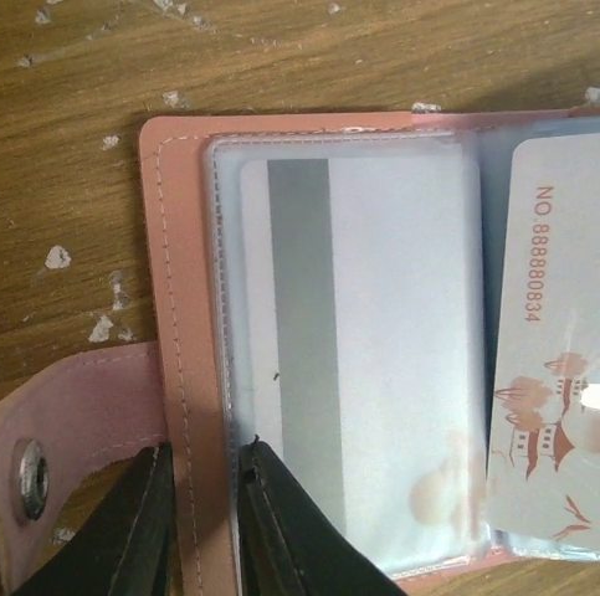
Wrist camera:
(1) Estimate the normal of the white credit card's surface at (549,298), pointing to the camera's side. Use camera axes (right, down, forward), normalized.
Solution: (-0.34, 0.17, -0.93)
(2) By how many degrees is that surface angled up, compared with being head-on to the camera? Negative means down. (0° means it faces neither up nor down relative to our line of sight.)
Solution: -10
